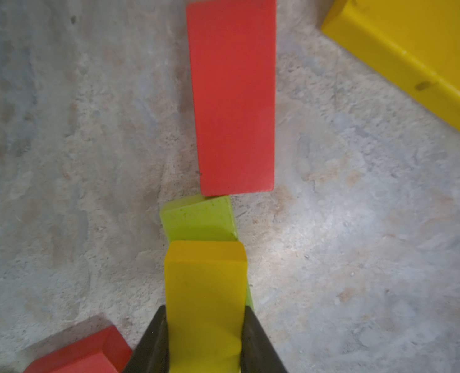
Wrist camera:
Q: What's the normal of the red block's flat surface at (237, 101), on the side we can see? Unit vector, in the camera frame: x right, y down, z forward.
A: [0.07, 0.24, -0.97]
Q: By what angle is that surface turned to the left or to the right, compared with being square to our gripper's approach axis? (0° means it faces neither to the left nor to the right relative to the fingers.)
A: To the left by 2 deg
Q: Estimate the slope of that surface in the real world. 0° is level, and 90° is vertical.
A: 1 deg
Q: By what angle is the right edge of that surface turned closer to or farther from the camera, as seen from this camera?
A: Farther from the camera by 6 deg
